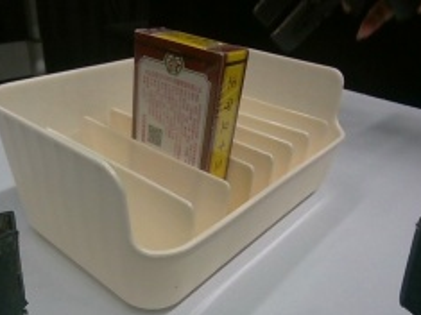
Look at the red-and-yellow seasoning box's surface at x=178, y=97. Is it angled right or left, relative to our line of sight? left
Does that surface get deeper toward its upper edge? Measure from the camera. no
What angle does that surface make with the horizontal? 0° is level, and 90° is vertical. 86°
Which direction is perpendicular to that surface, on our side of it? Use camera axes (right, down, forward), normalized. (-0.58, 0.26, -0.78)
